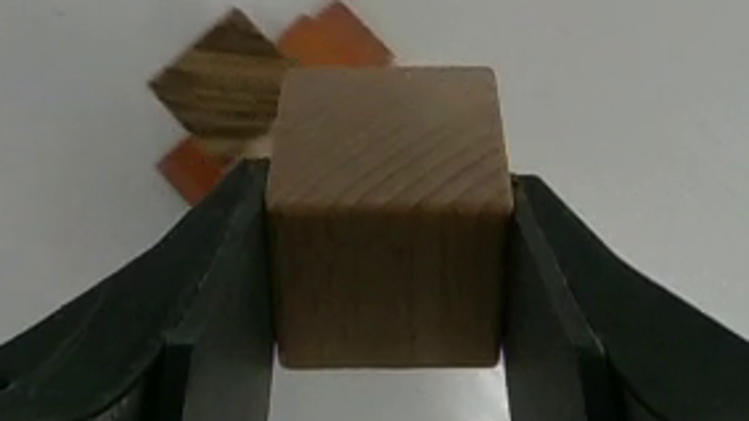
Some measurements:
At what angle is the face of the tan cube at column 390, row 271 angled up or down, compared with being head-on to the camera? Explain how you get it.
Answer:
Normal (right, down, forward): x=-0.03, y=0.69, z=-0.73
Result: Down by 47°.
